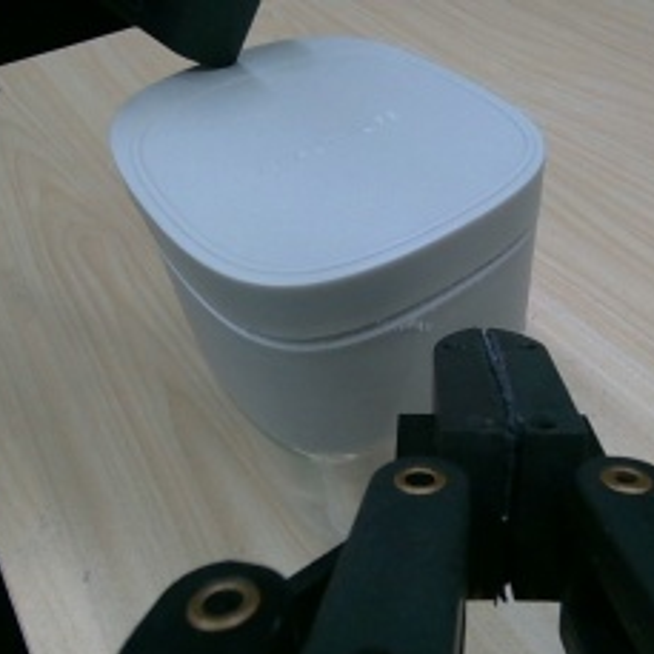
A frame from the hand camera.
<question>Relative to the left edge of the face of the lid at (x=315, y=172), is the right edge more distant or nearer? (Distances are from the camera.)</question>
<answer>nearer</answer>
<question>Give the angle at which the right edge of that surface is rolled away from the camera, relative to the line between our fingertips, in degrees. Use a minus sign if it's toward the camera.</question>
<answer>0</answer>
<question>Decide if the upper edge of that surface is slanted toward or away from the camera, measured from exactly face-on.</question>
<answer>away from the camera</answer>
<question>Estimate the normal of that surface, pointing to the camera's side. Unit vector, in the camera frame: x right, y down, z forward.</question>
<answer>x=-0.13, y=-0.65, z=-0.75</answer>
